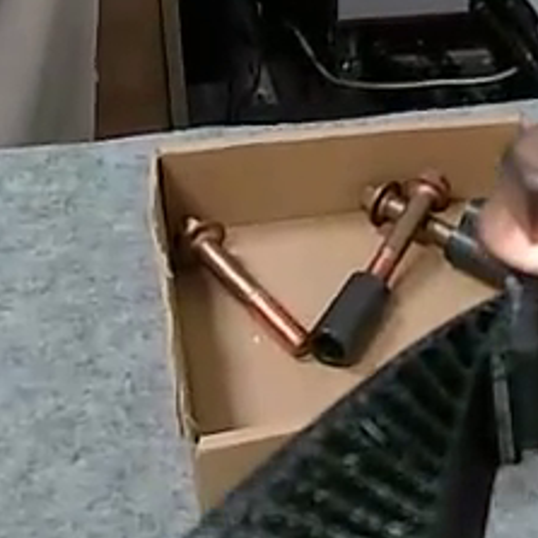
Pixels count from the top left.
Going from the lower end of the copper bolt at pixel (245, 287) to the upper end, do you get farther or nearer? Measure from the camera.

Farther

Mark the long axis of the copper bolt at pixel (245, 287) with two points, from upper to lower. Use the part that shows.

(183, 221) and (306, 352)

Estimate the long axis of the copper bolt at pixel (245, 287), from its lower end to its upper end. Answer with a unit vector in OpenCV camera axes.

[-0.58, -0.63, 0.52]

